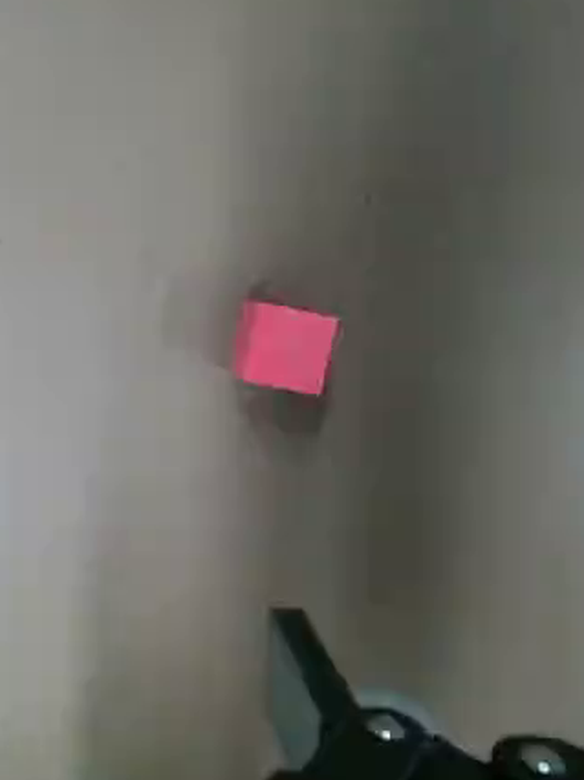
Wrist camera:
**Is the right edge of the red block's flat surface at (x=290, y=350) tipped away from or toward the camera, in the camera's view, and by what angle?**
away by 7°

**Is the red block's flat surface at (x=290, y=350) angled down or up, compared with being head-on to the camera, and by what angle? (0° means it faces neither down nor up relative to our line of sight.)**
down by 6°

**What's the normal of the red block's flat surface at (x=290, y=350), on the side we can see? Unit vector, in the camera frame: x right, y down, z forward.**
(0.12, 0.15, -0.98)

